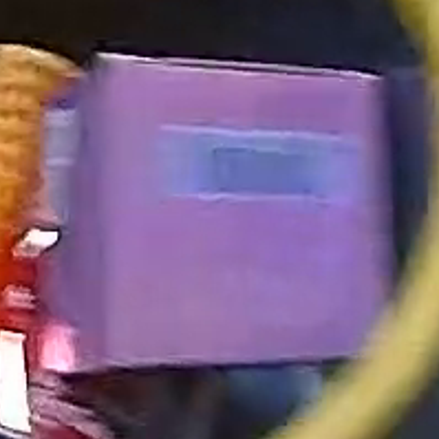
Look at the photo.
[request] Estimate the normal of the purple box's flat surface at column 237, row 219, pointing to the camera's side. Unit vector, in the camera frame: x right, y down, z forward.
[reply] [0.32, -0.14, -0.94]
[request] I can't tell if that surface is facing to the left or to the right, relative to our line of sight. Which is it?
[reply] To the right
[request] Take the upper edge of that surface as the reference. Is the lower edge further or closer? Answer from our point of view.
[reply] Closer
